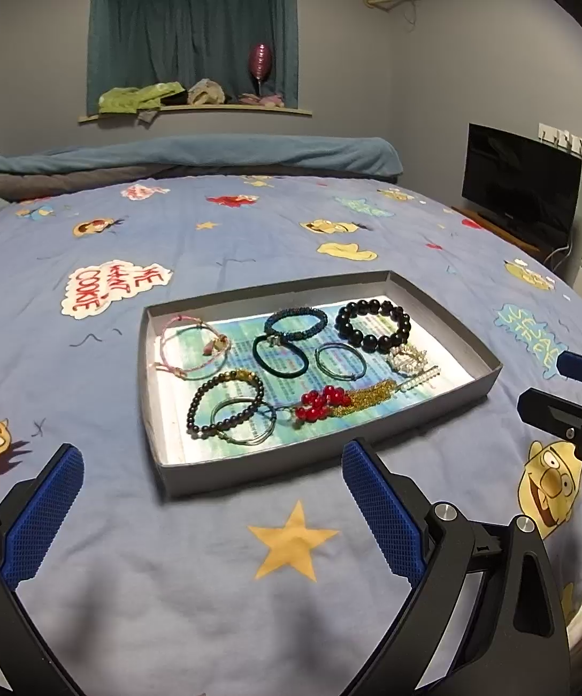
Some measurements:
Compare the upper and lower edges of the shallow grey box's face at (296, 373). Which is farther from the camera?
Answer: Upper.
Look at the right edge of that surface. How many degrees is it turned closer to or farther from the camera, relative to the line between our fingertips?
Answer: 5 degrees closer.
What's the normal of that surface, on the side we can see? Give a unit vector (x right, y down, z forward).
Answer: x=0.08, y=-0.79, z=-0.60
